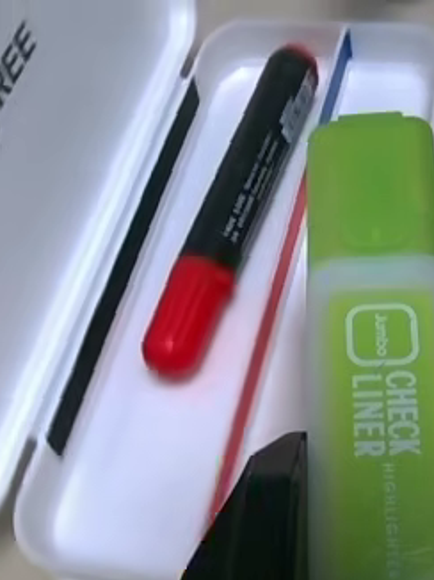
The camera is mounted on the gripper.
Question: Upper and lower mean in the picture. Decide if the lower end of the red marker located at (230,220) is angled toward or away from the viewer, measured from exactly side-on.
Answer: toward

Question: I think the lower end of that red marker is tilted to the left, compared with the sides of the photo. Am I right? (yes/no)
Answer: yes

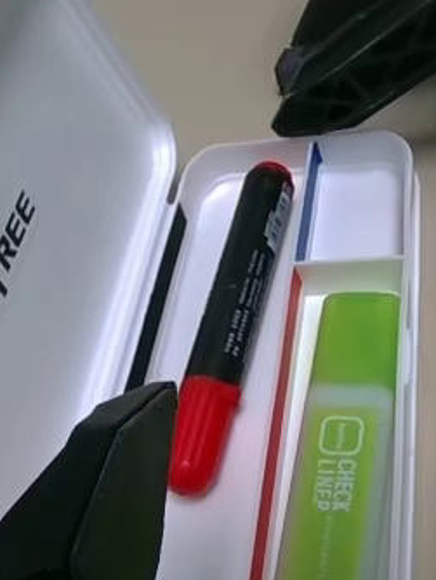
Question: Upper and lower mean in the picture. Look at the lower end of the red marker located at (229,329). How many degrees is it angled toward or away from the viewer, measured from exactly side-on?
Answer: toward by 32 deg

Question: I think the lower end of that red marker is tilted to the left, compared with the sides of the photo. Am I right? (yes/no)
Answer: yes

